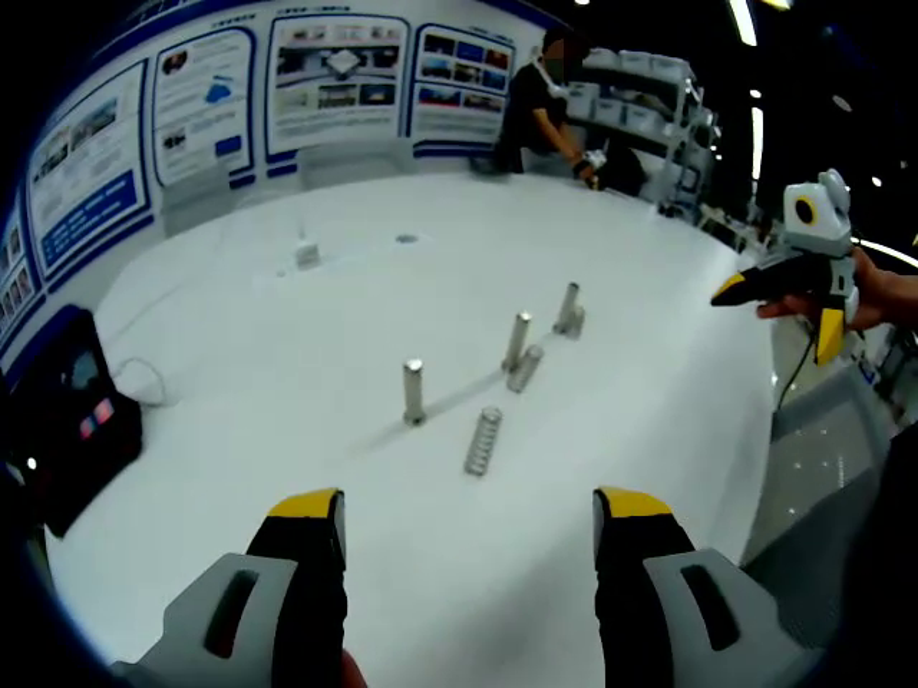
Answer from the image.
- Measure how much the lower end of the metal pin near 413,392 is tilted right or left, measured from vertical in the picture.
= Right by 3 degrees.
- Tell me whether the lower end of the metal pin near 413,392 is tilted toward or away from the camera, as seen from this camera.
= Away.
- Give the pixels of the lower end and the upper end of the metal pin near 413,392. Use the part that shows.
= 414,425 and 411,359
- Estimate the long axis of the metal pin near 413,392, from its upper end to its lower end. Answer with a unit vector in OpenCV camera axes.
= [-0.08, 0.74, 0.67]
